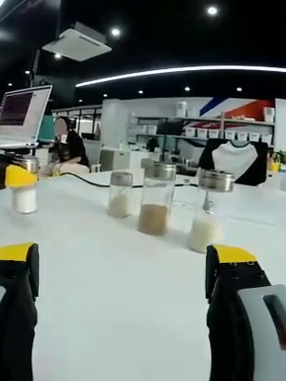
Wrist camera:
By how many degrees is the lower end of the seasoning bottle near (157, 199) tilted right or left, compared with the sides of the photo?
10 degrees left
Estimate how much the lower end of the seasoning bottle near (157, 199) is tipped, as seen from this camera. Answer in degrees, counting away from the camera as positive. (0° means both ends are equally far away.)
14
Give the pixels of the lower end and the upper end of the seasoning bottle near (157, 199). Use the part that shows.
(150, 234) and (163, 163)
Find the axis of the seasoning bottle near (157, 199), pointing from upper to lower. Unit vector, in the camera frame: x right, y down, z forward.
(-0.15, 0.97, 0.21)
